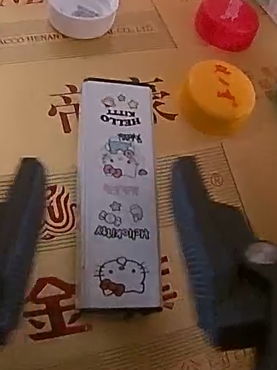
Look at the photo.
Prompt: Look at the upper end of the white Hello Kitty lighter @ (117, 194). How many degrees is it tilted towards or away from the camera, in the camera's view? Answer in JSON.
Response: {"direction": "away", "degrees": 18}

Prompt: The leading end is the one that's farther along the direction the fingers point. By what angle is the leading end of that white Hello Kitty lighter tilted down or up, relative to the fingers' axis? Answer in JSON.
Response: {"direction": "up", "degrees": 40}

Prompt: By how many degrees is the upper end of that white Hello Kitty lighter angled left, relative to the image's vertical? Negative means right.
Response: 1

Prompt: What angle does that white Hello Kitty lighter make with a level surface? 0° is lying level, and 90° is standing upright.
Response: 8°

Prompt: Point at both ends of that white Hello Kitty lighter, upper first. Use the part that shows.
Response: (114, 78) and (120, 309)

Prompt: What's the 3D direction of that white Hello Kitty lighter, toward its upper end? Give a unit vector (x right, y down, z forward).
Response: x=-0.05, y=-0.95, z=0.31

